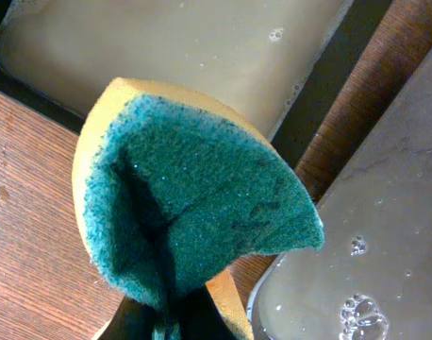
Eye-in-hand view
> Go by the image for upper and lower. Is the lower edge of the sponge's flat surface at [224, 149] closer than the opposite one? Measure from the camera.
Nope.
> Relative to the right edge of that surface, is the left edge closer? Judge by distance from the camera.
Yep.
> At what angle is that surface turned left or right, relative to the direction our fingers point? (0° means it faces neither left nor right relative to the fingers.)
10 deg right.
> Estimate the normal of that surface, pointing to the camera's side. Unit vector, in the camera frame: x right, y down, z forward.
[0.31, 0.28, -0.91]
